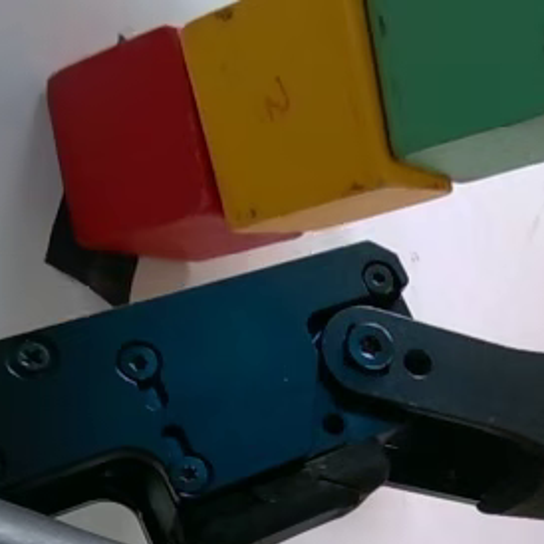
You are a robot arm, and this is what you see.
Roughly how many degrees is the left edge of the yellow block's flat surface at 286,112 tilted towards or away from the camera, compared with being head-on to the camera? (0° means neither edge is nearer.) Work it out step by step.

Normal (right, down, forward): x=-0.58, y=0.07, z=-0.81
Result: 34 degrees away

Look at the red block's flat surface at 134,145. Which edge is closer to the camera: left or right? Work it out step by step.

Normal (right, down, forward): x=-0.55, y=-0.04, z=-0.84
Result: right

